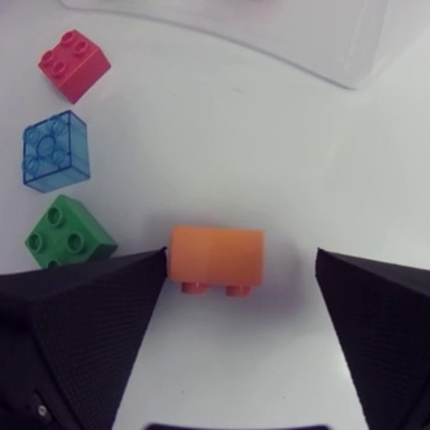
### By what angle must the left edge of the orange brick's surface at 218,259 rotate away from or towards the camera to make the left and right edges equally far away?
turn it 5° towards the camera

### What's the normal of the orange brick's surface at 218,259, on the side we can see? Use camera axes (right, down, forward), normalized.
x=-0.09, y=-0.11, z=-0.99

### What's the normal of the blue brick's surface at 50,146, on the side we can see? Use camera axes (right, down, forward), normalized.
x=-0.10, y=-0.12, z=-0.99

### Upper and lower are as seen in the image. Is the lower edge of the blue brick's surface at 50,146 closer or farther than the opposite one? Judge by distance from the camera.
closer

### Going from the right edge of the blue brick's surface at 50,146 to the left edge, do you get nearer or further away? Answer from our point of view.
further away

